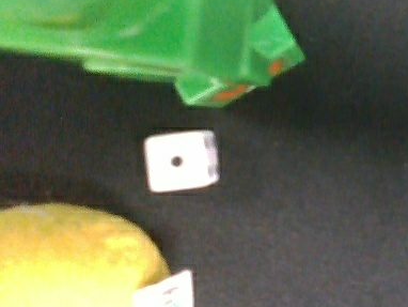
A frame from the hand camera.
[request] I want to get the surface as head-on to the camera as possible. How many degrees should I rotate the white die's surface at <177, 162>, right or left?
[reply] turn it right by 16°
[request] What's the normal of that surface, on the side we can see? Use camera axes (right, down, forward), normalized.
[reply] [-0.25, 0.01, -0.97]
